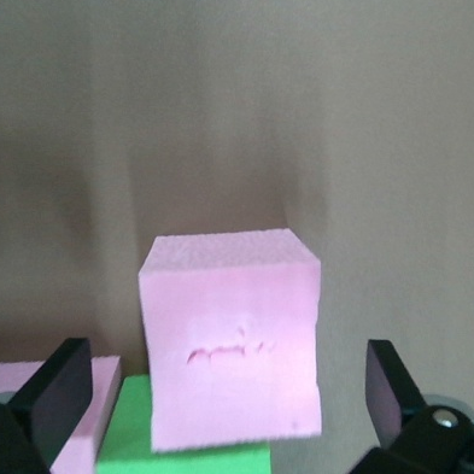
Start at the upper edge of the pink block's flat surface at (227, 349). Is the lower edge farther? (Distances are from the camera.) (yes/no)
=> Yes
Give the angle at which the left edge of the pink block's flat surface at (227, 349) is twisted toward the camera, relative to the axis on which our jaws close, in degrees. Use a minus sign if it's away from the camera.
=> 7
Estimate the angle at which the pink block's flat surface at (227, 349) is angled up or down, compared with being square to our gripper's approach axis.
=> Down by 3 deg
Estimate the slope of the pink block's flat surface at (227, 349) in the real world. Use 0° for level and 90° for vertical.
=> 2 deg
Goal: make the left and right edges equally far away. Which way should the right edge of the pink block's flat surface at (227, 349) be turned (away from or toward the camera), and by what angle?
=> Turn it toward the camera by 4 deg
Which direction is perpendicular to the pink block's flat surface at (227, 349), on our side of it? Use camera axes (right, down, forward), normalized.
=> [0.08, 0.23, -0.97]
